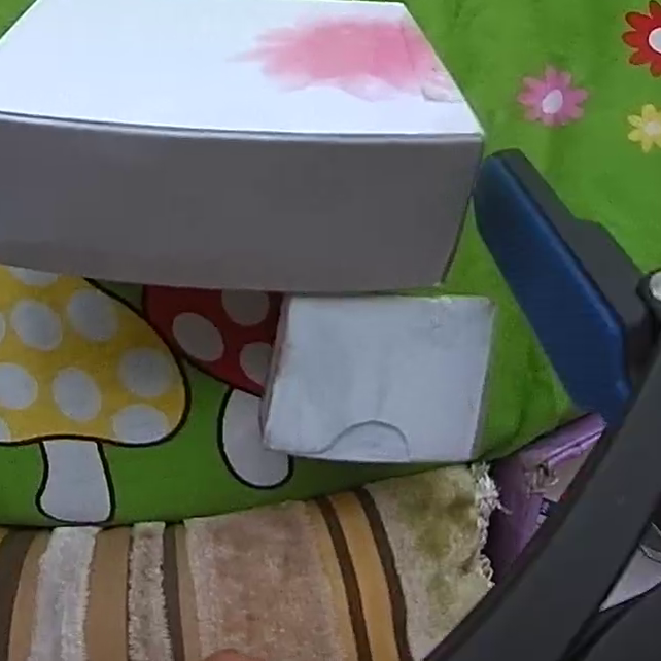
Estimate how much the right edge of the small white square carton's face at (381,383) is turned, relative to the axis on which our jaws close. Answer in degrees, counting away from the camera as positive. -3
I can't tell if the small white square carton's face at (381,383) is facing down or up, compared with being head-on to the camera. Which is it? down
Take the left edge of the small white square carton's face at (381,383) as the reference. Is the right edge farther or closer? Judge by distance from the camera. farther
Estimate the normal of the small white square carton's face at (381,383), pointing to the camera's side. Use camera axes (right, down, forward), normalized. (0.14, 0.08, -0.99)
